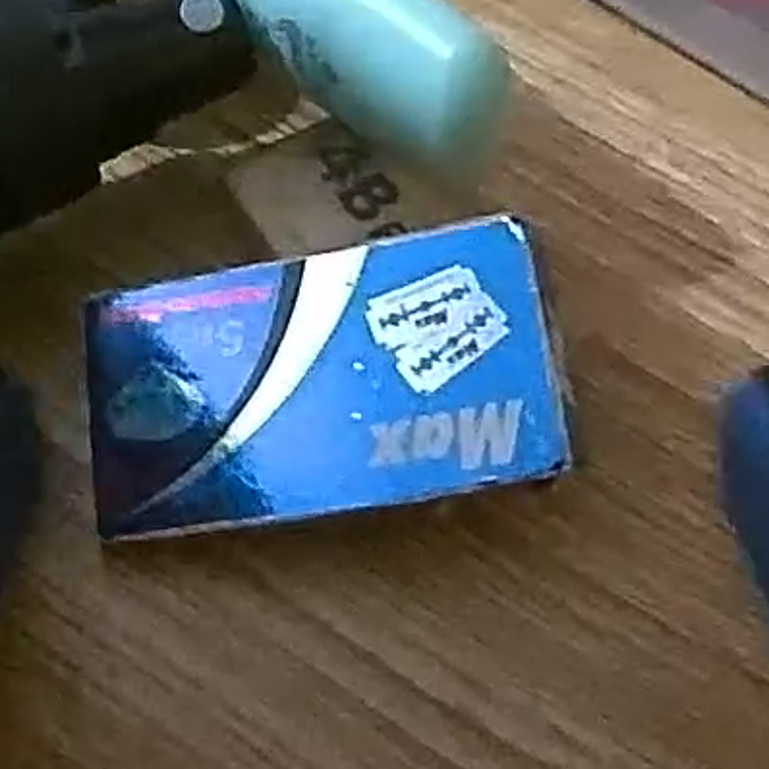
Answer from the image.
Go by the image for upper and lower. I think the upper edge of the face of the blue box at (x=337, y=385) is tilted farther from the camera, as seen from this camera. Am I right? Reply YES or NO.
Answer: YES
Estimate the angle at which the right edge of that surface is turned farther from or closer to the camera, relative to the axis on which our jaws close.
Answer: 11° closer.
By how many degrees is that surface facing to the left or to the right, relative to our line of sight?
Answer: 12° left.
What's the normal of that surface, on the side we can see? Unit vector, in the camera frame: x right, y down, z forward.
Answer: [-0.17, -0.23, -0.96]
